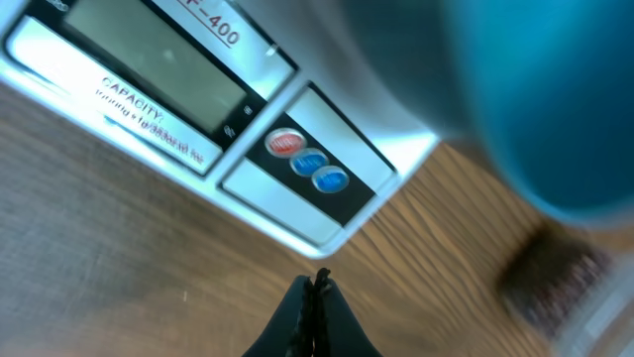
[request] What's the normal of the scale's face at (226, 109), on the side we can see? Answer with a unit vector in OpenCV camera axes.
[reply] [0.35, 0.46, -0.82]
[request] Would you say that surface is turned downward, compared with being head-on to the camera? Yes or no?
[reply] Yes.
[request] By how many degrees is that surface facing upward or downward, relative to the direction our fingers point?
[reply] Downward by 3°.
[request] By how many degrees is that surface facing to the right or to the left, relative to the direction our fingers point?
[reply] To the right by 21°.
